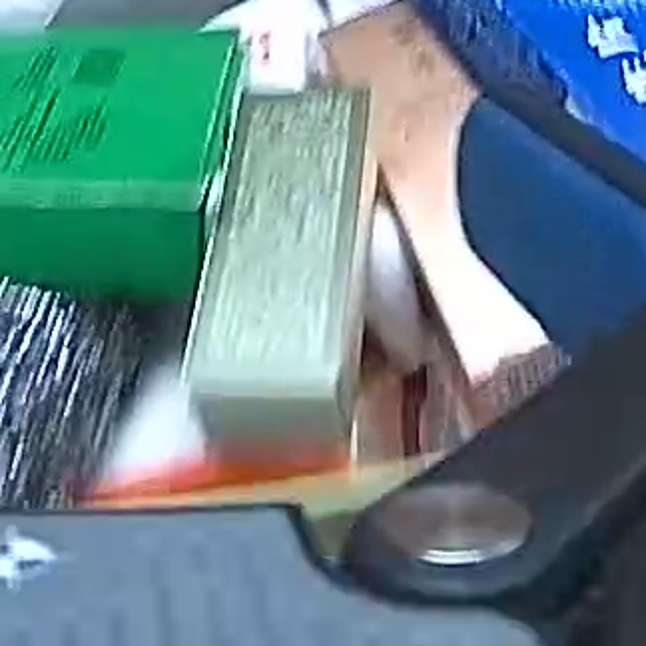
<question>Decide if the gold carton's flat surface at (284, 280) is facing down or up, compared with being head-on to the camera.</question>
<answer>Up.</answer>
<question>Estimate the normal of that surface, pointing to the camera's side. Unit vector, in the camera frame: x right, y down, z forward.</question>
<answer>[0.14, -0.46, -0.88]</answer>
